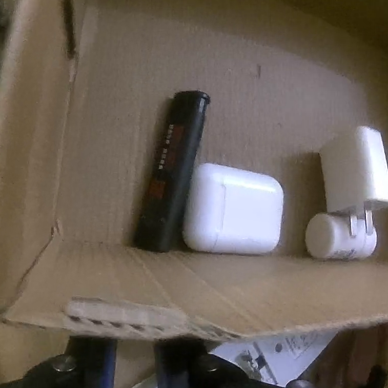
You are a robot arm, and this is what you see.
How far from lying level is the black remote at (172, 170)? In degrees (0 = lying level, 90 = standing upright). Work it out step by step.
Ends: lower (154, 252); upper (190, 88)
Axis, upper to lower (right, down, forward): [-0.21, 0.97, -0.13]
Up: [0.34, -0.34, -0.88]
Result: 16 degrees.
